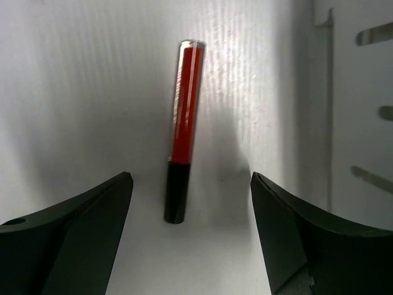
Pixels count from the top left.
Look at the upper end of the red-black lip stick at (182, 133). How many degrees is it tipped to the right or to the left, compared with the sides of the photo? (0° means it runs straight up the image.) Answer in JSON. {"direction": "right", "degrees": 6}
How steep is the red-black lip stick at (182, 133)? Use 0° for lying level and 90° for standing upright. 1°
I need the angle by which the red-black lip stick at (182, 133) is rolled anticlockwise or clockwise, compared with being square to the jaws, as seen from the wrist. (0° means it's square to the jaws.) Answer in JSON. {"direction": "clockwise", "degrees": 8}
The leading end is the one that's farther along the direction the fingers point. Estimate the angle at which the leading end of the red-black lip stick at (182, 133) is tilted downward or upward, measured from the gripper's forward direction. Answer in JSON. {"direction": "up", "degrees": 52}
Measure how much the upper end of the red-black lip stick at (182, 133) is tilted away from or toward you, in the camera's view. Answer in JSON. {"direction": "toward", "degrees": 11}
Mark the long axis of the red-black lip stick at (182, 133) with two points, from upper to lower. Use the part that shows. (192, 40) and (173, 223)
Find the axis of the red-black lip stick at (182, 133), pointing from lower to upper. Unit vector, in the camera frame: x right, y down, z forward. x=0.11, y=-0.97, z=-0.21
